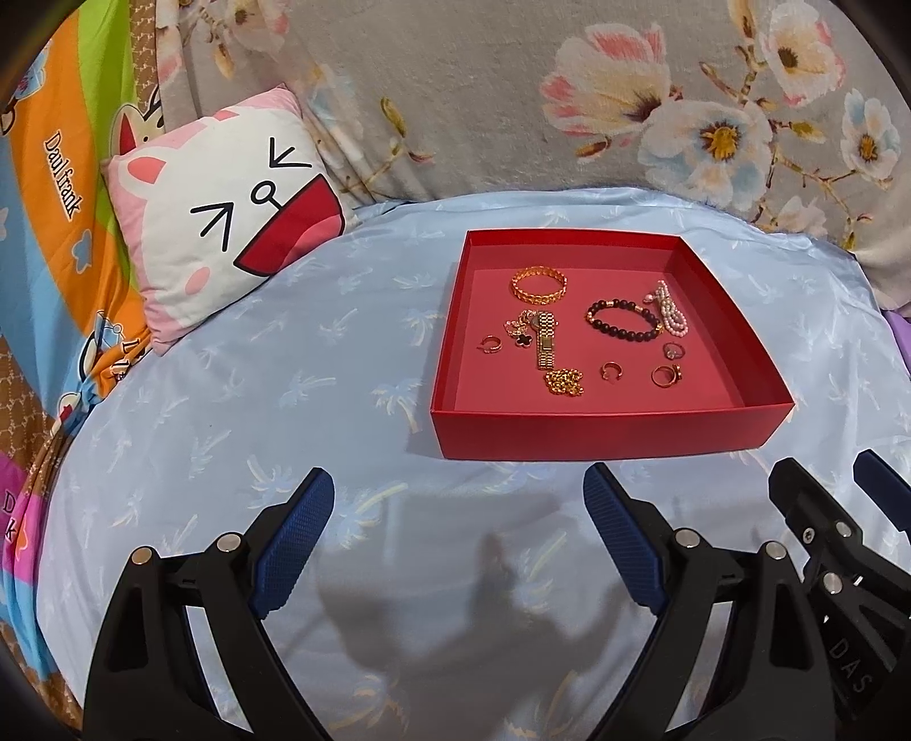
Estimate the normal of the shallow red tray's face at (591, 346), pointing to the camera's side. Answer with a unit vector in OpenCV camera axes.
(-0.12, -0.68, -0.72)
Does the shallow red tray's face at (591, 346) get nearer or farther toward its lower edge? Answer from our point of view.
nearer
